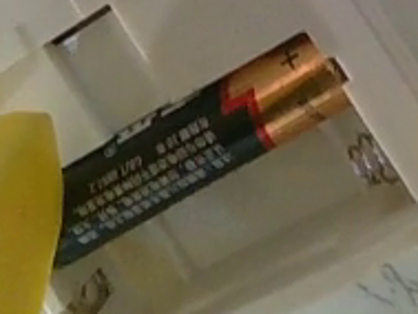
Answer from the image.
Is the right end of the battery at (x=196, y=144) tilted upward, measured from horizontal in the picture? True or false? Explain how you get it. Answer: Ends: right (x=338, y=62); left (x=41, y=233)
Result: true
